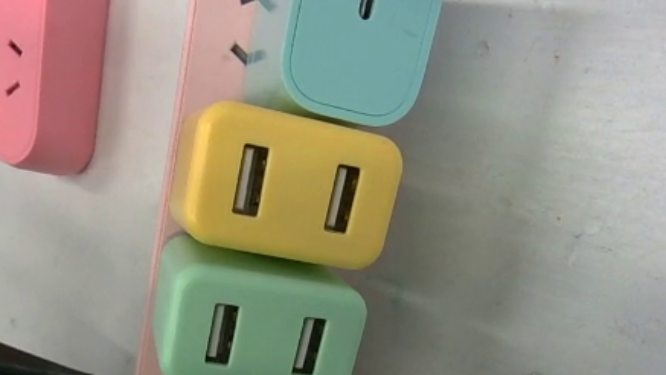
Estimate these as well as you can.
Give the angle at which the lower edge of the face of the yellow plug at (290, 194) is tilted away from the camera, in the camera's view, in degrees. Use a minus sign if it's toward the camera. 3
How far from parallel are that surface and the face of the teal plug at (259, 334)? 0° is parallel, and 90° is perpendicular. 2 degrees
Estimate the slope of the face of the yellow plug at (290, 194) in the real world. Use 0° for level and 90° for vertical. 46 degrees
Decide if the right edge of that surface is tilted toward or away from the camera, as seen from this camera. Away
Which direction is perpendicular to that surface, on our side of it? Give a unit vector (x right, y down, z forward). (0.24, 0.05, -0.97)
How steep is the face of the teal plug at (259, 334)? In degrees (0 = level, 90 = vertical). 46 degrees
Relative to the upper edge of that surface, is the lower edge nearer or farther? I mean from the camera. Farther
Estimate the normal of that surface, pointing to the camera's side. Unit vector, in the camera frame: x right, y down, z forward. (0.23, 0.08, -0.97)
